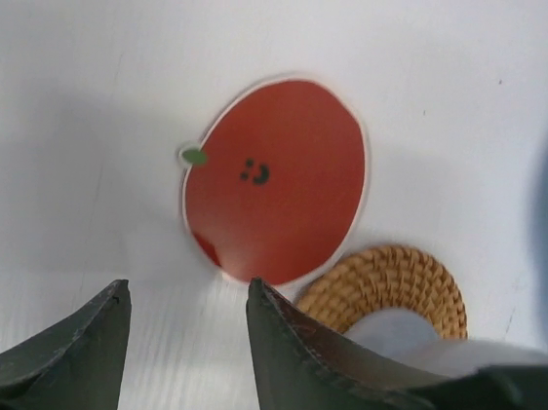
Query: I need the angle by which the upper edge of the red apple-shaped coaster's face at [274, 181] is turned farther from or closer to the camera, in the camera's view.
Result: 4 deg closer
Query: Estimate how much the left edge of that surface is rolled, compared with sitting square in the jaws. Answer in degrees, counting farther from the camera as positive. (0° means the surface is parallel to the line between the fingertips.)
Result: -16
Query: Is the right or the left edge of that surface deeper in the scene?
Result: right
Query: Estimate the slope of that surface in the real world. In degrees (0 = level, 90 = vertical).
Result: 1 deg
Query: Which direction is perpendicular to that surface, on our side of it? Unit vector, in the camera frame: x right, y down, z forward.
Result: (0.45, 0.12, -0.89)
